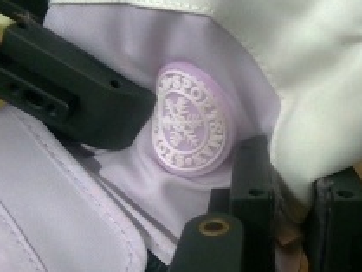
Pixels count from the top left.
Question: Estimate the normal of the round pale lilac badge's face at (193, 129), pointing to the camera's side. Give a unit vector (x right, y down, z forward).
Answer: (-0.11, 0.34, -0.94)

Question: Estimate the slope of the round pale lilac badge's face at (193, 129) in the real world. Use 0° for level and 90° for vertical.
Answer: 57 degrees

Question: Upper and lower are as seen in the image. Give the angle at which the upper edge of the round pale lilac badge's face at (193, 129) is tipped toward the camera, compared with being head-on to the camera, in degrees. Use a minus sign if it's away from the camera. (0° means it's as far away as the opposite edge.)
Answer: 19

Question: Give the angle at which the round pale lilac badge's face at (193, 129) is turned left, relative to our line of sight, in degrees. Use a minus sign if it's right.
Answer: 5

